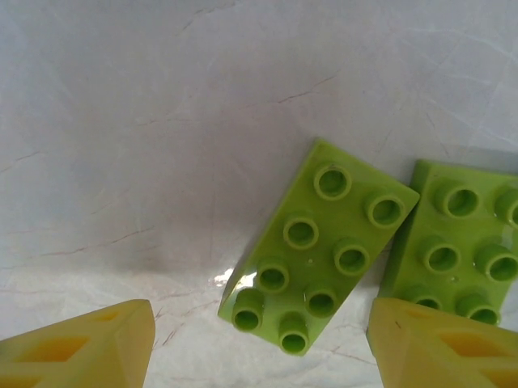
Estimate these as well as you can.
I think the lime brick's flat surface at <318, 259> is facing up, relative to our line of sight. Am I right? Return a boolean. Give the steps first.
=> Normal (right, down, forward): (-0.08, 0.26, -0.96)
Result: false
